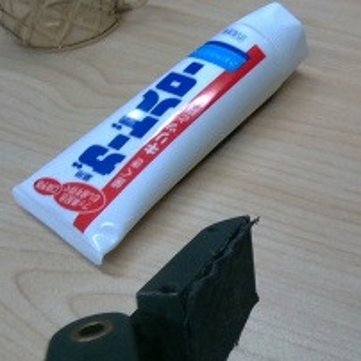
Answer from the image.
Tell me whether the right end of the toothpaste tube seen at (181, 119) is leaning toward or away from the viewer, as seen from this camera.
away
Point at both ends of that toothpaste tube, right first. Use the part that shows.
(297, 19) and (50, 231)
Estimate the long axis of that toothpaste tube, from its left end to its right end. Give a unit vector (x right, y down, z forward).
(0.69, -0.71, 0.14)
